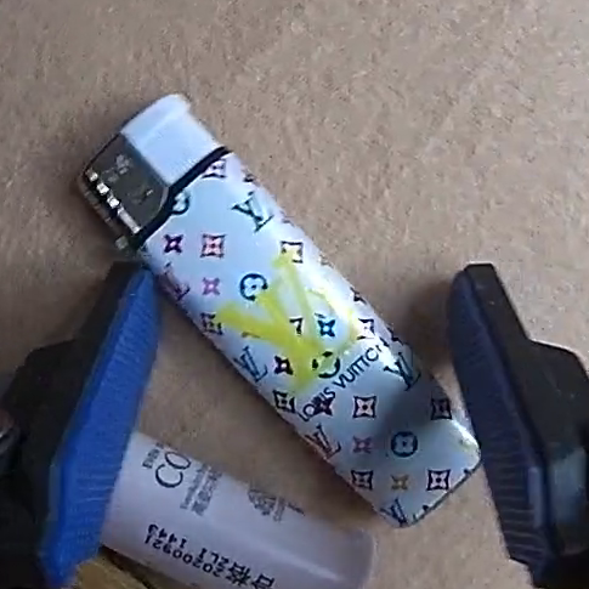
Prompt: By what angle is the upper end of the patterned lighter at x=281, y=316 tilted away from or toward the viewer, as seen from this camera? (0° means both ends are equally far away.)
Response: 3 degrees toward

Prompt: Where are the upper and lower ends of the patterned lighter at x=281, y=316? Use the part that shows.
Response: x=121, y=129 and x=449, y=494

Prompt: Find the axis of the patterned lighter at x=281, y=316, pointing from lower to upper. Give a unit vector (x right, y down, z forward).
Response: x=-0.66, y=-0.75, z=-0.04

